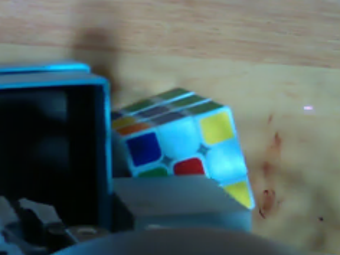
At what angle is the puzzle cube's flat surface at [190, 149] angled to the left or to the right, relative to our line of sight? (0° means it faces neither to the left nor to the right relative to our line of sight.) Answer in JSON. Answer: {"direction": "right", "degrees": 23}
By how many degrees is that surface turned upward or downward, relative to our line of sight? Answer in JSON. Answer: {"direction": "down", "degrees": 13}
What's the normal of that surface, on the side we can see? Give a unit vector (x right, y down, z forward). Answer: (0.35, 0.18, -0.92)
